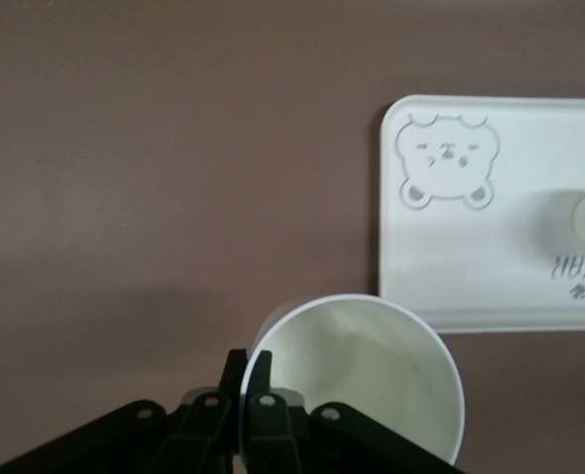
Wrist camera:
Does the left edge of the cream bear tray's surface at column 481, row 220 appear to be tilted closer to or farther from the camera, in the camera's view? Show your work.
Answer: Normal (right, down, forward): [0.13, 0.03, -0.99]
Result: Closer to the camera
